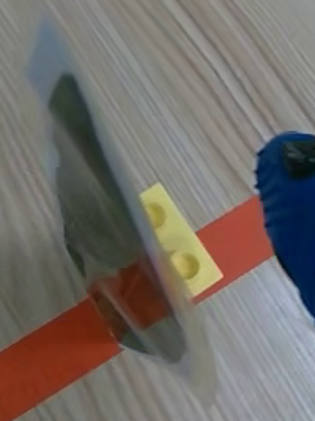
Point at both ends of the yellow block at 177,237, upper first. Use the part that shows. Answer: 147,189 and 208,287
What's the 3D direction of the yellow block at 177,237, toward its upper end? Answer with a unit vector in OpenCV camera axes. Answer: x=-0.51, y=-0.84, z=0.18
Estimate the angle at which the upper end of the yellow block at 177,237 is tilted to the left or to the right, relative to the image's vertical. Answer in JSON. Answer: {"direction": "left", "degrees": 32}
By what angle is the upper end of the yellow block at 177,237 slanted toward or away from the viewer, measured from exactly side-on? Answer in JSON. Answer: {"direction": "away", "degrees": 7}
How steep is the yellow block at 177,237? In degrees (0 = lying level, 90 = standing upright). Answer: 2 deg.
